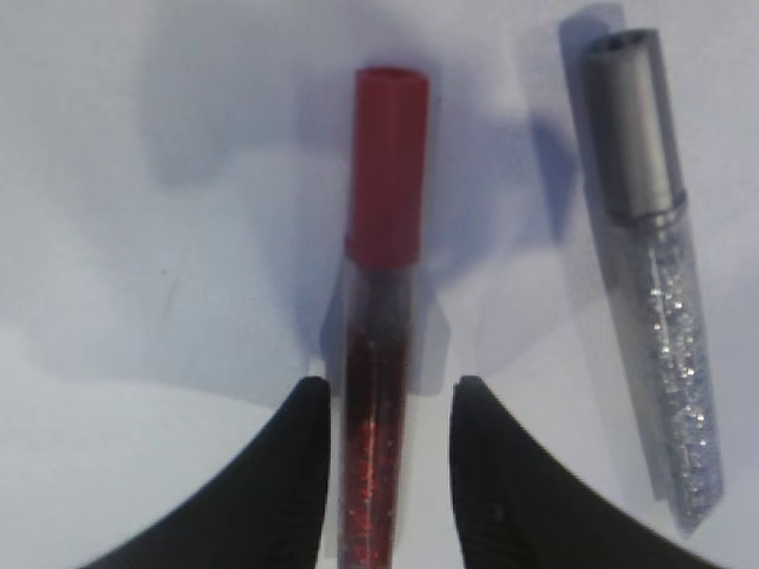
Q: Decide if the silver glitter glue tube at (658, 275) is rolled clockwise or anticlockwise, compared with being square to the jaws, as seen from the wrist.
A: Anticlockwise.
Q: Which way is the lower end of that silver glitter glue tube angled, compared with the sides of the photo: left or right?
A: Right.
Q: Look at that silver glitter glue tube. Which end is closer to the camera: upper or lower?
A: The upper end.
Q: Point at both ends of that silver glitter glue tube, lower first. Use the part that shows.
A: (708, 535) and (612, 34)
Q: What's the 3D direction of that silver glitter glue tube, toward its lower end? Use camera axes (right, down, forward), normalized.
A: [0.37, 0.79, 0.48]
